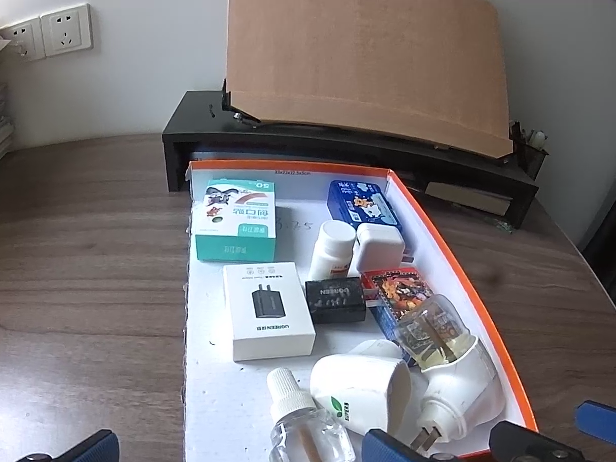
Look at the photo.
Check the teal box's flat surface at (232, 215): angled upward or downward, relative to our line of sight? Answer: Upward
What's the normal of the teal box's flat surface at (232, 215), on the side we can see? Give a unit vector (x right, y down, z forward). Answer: x=0.14, y=-0.80, z=-0.59
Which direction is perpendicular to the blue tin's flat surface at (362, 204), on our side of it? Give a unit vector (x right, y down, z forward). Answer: x=0.15, y=-0.79, z=-0.59
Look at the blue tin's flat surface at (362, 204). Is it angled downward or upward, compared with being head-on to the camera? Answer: Upward
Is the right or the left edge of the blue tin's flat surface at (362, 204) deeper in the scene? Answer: The right edge
